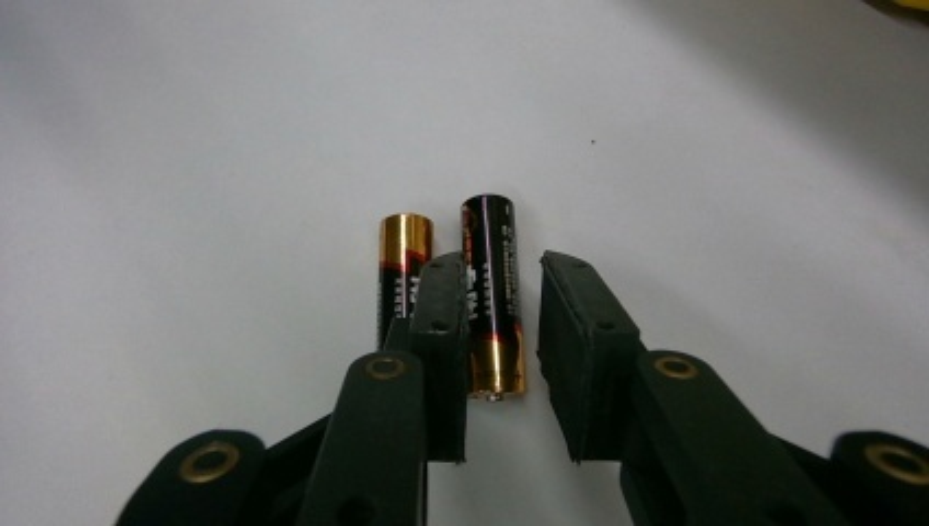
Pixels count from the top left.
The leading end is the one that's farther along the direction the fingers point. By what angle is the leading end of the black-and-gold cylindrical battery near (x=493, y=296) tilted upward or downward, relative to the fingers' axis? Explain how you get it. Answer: Ends: upper (x=484, y=195); lower (x=501, y=399)
Axis, lower to upper (right, down, forward): [-0.06, -0.94, 0.34]
Fingers: [-0.01, -0.31, 0.95]
Result: upward by 52°
